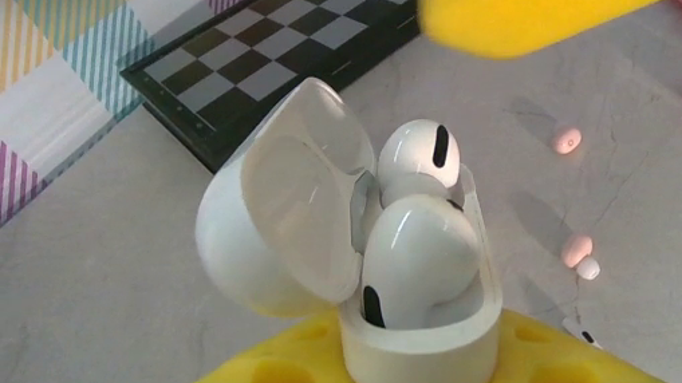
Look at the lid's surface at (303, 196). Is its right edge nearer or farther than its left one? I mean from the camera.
Farther.

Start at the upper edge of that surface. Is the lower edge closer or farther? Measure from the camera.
Closer.

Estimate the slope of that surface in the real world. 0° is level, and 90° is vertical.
69 deg.

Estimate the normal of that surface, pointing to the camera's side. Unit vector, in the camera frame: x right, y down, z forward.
[0.76, -0.54, -0.37]

